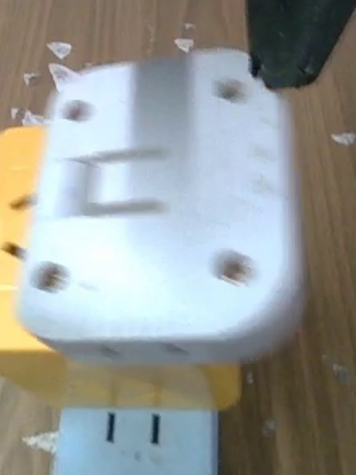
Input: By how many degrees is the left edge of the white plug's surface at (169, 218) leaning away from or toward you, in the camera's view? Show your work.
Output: Normal (right, down, forward): [-0.28, -0.39, -0.88]
Result: 19° away
